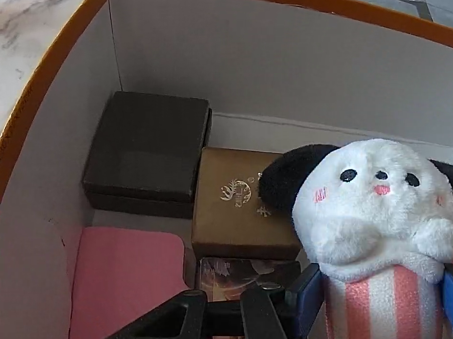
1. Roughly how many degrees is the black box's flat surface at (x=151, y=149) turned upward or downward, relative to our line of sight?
Up by 34°.
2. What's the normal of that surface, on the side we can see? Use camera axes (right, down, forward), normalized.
x=0.03, y=-0.51, z=-0.86
